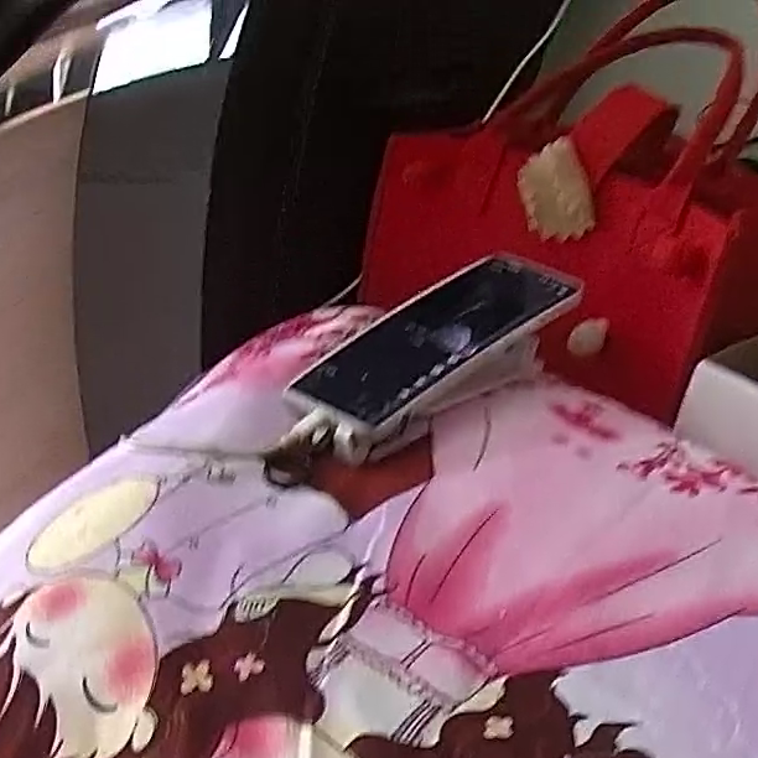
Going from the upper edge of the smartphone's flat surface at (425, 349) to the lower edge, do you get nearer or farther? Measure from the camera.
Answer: Nearer.
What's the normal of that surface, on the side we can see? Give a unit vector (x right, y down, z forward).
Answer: [-0.15, -0.79, -0.60]
